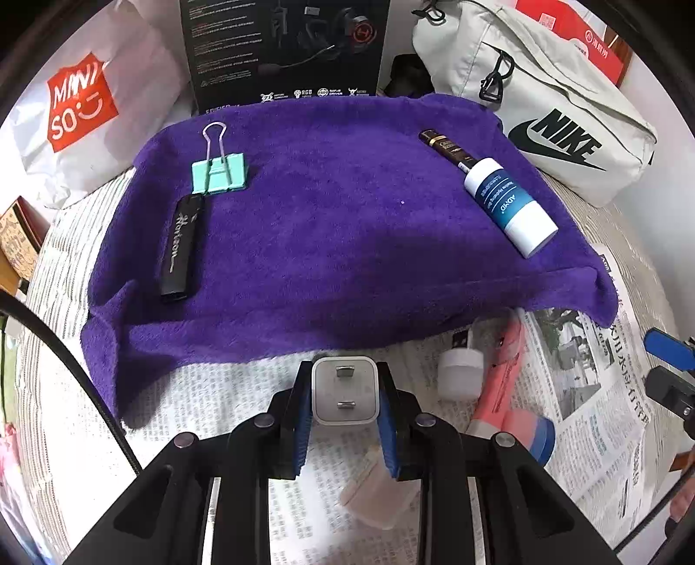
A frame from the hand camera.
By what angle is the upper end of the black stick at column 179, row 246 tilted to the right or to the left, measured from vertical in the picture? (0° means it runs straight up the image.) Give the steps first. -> Ends: upper column 194, row 192; lower column 170, row 302
Result: 12° right.
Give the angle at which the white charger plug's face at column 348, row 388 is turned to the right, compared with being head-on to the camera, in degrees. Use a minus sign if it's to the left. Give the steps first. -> Normal (right, down, forward): x=0.01, y=-0.45, z=-0.89
Result: 1
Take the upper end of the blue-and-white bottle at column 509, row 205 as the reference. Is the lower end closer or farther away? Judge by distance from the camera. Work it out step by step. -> Ends: lower column 544, row 246; upper column 470, row 168
Axis, upper to lower (right, down, forward): x=0.48, y=0.78, z=-0.41
Result: Closer.
